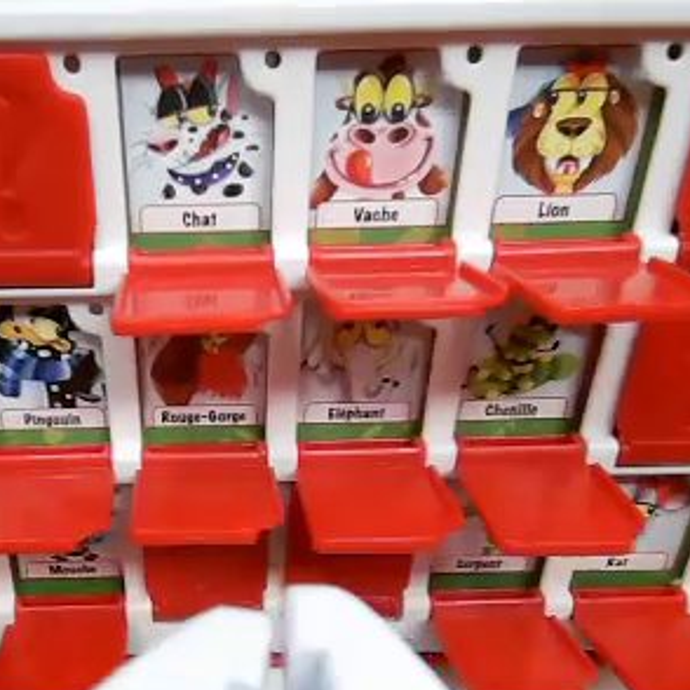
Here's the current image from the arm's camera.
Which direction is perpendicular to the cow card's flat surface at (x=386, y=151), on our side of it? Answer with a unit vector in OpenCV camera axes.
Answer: [0.18, 0.34, -0.92]
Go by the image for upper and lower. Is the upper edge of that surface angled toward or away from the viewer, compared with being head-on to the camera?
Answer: toward the viewer
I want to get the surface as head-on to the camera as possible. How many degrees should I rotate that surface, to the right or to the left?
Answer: turn it 13° to the left
